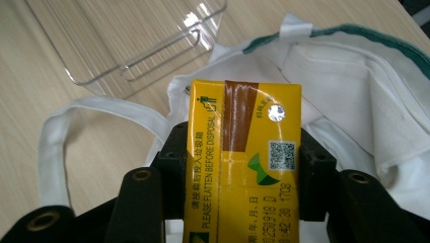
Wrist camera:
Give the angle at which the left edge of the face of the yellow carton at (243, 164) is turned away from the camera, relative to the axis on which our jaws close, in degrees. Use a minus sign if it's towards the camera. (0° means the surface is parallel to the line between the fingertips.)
1

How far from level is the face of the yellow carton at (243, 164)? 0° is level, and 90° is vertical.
6 deg

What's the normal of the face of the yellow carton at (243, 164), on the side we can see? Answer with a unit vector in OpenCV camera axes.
[0.00, -0.09, -1.00]

